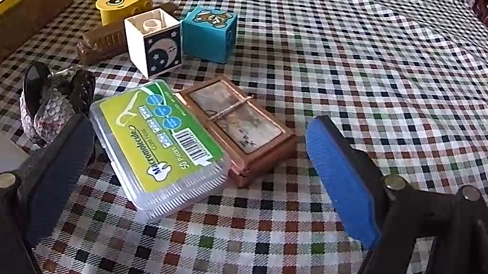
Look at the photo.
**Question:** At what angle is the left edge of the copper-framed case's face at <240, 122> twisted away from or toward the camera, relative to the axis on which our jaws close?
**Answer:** 1° toward

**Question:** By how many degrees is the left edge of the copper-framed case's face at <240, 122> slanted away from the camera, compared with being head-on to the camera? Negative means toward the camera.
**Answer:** -8

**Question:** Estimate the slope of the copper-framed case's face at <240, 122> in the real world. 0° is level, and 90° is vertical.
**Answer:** 3°

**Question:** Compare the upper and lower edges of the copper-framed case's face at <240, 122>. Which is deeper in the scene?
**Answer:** upper

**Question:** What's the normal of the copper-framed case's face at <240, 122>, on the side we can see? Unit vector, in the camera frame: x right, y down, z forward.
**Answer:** x=0.12, y=-0.66, z=-0.75

